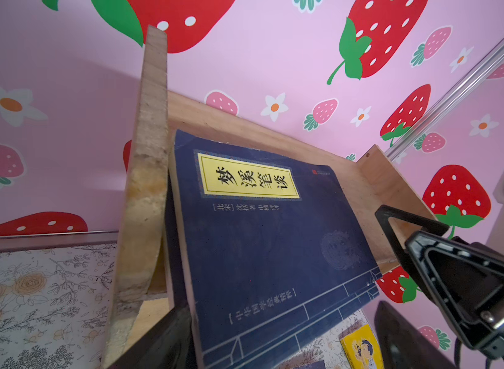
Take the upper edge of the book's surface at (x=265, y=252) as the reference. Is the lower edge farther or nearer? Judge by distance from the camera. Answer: Nearer.
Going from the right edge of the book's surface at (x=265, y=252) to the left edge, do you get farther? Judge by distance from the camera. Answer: Nope.
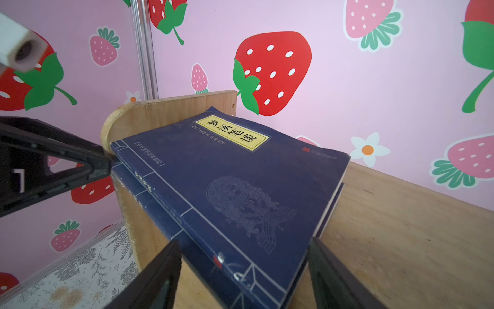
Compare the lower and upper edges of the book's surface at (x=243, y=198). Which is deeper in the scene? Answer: Upper.
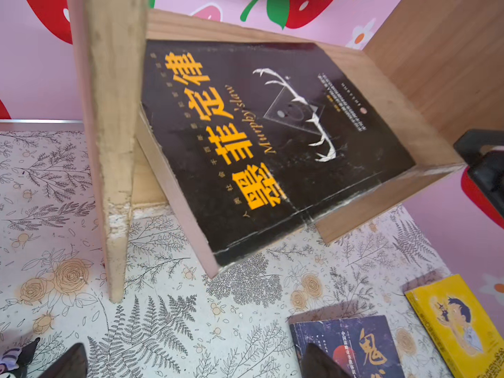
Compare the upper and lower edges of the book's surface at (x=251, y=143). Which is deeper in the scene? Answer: Upper.
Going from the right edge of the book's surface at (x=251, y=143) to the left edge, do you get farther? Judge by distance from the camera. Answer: Nope.
